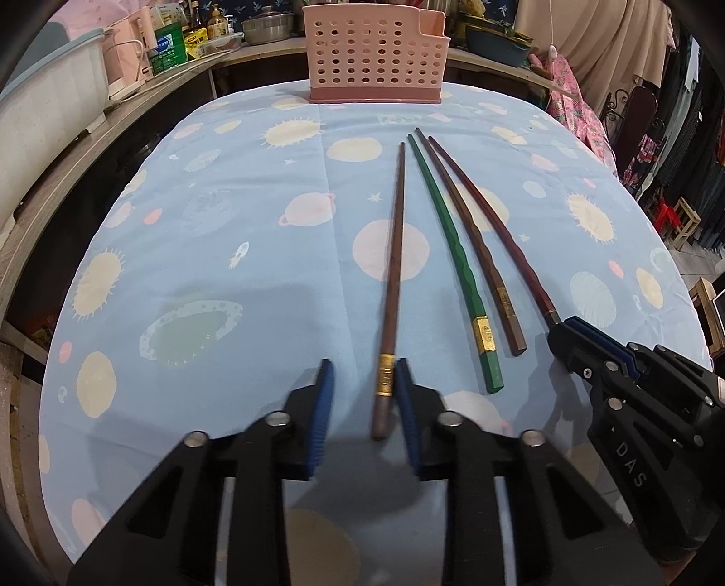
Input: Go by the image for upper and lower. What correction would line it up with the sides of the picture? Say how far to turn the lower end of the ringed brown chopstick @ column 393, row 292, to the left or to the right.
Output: Turn it right by 5 degrees
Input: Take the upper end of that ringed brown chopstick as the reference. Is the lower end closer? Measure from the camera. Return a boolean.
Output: True
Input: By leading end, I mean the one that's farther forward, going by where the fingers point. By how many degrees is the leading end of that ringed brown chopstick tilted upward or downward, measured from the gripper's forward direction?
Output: Up by 44 degrees
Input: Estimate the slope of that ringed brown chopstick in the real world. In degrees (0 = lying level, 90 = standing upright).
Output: 0 degrees
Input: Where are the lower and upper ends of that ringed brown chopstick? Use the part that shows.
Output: column 378, row 441 and column 401, row 142
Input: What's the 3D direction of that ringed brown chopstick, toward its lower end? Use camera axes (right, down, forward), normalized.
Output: x=-0.12, y=0.85, z=-0.52
